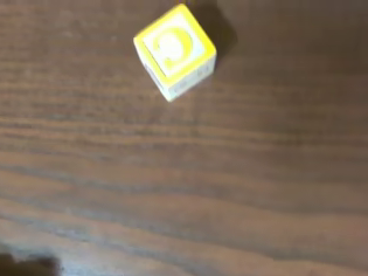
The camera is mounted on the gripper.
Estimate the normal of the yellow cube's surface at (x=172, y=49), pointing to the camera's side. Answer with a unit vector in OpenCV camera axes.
(-0.04, -0.10, -0.99)
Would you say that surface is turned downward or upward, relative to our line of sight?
up
